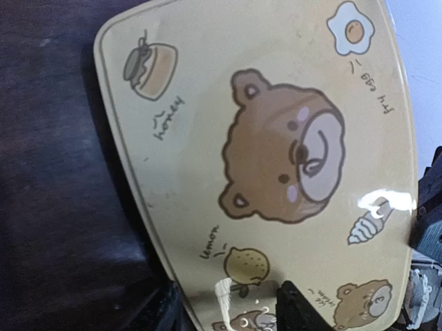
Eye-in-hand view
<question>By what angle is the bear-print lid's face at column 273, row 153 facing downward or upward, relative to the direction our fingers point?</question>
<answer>upward by 12°</answer>
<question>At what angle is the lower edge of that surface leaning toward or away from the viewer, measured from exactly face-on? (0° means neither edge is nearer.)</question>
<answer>away from the viewer by 8°</answer>
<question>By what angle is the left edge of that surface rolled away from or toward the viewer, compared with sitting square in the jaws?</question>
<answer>toward the viewer by 1°</answer>
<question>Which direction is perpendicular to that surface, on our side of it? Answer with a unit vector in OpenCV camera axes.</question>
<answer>(-0.01, 0.18, -0.98)</answer>
